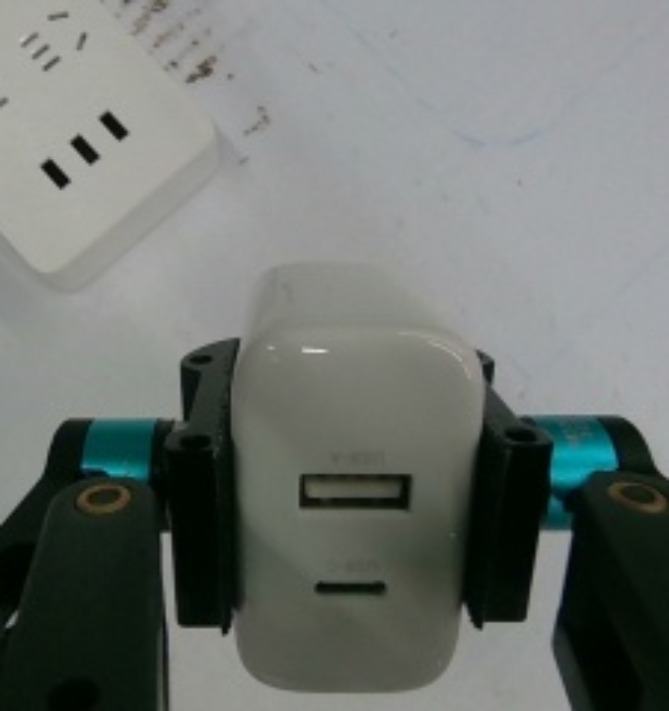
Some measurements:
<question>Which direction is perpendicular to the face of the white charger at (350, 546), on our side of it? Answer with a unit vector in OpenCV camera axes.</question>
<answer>(0.10, 0.27, -0.96)</answer>
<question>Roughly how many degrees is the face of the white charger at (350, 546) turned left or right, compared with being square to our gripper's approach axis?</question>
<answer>1° left</answer>
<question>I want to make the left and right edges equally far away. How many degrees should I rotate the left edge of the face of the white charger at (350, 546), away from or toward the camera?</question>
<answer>turn it 8° away from the camera</answer>
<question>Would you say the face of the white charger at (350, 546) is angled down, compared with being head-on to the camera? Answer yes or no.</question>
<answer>yes</answer>
